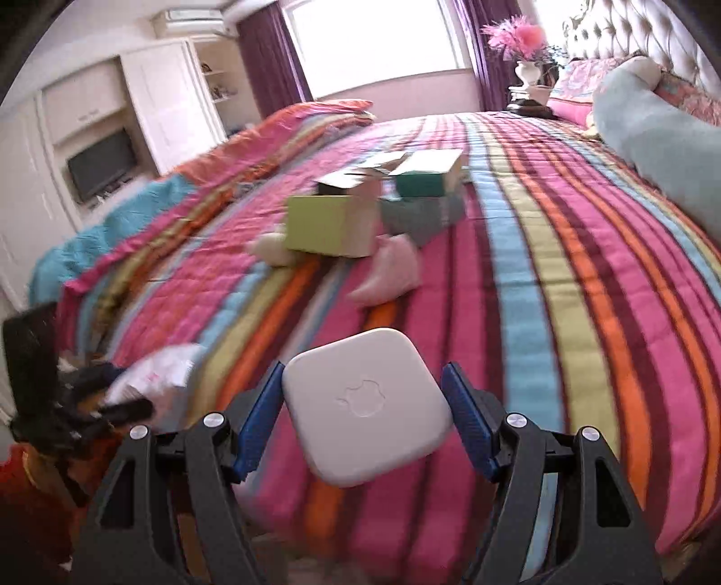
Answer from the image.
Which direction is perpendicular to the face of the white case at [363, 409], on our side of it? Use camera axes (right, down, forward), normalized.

(-0.03, -0.61, -0.79)

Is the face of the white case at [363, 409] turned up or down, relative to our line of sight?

Up

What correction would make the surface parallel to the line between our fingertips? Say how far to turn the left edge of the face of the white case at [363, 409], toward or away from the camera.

Turn it toward the camera by 1 deg

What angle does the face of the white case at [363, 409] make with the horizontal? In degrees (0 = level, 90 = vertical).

19 deg

